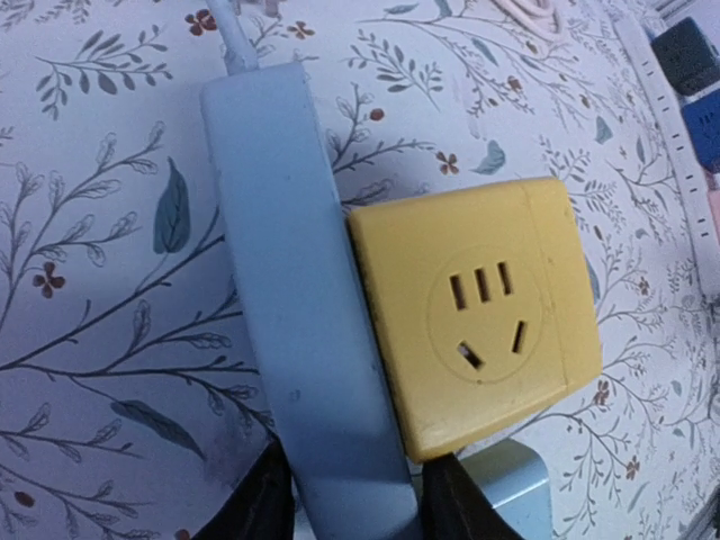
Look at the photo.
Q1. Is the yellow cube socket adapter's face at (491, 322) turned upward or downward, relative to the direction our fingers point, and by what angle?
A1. 32 deg upward

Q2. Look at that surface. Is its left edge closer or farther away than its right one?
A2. closer

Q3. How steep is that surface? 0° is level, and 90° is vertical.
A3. 10 deg

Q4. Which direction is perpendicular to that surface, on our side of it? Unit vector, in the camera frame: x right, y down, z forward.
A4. x=0.20, y=-0.10, z=-0.97

